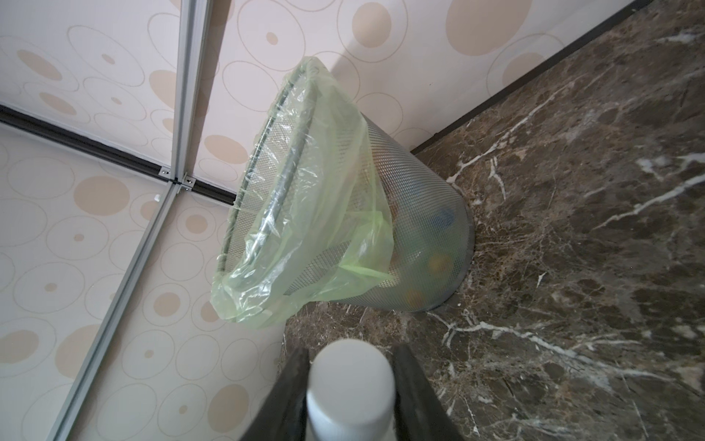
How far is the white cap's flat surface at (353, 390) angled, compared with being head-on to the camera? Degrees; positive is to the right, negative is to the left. 2
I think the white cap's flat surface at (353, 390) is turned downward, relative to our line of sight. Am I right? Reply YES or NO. NO
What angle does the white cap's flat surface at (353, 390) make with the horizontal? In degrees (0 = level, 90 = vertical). 57 degrees
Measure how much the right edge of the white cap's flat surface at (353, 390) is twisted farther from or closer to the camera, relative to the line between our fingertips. 2 degrees farther from the camera
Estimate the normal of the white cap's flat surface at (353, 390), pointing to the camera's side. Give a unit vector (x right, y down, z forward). x=0.04, y=-0.77, z=-0.64
